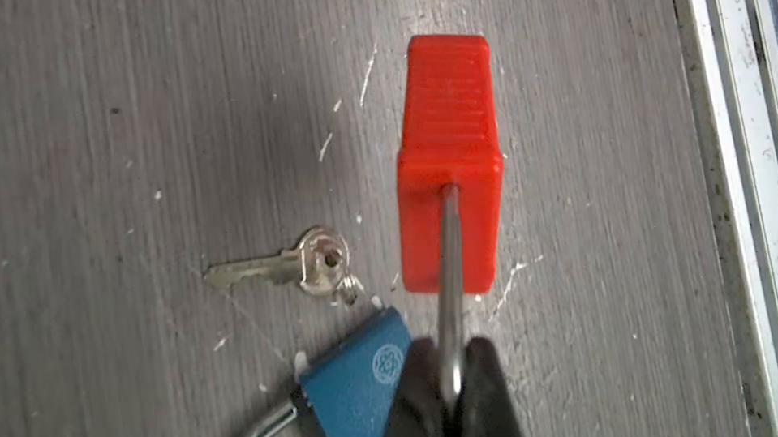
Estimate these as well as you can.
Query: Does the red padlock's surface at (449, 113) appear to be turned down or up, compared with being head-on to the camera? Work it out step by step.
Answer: Normal (right, down, forward): [-0.05, -0.68, -0.73]
Result: Up
